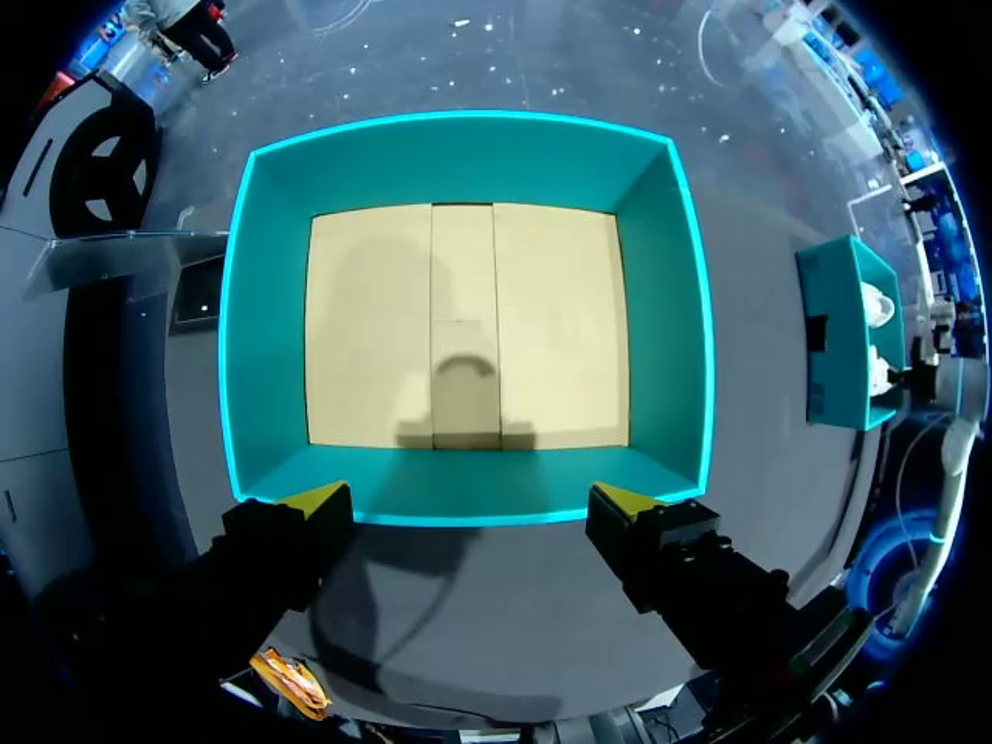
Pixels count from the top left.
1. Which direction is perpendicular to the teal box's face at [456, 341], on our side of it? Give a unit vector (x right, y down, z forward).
x=0.07, y=0.02, z=-1.00
